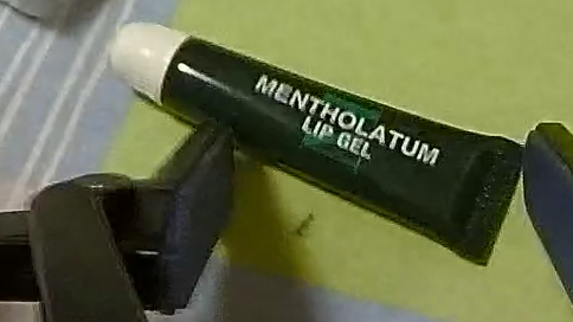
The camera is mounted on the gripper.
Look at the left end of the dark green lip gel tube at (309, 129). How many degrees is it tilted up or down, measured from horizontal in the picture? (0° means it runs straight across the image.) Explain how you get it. Ends: left (112, 41); right (508, 209)
Result: up by 23°
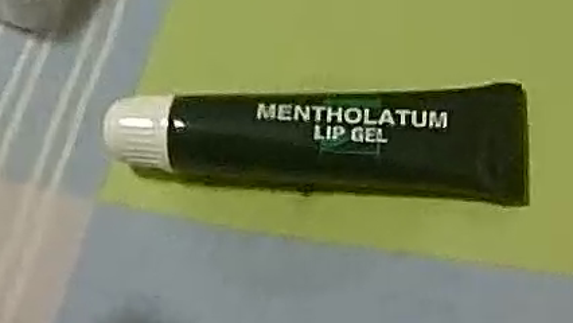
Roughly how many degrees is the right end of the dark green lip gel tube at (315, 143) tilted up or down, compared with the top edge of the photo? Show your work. Ends: right (528, 142); left (102, 137)
Result: down by 1°
